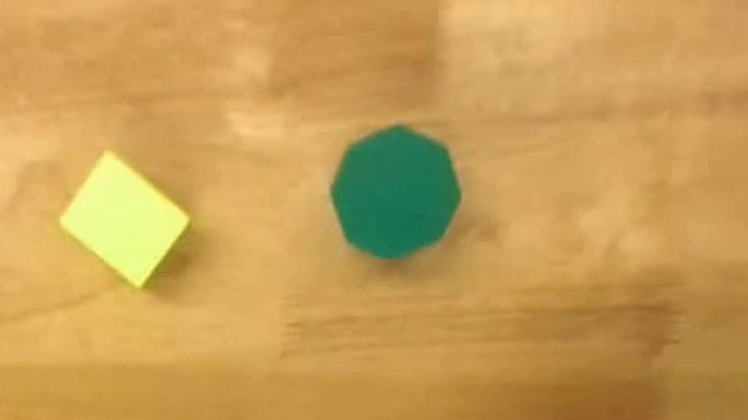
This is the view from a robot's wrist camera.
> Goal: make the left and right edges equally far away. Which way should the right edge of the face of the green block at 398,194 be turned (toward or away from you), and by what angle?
turn it 2 degrees away from me
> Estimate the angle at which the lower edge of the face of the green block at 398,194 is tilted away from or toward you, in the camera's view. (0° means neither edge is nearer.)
8 degrees away from me
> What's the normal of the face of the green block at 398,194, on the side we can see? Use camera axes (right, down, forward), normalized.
(-0.06, 0.15, -0.99)
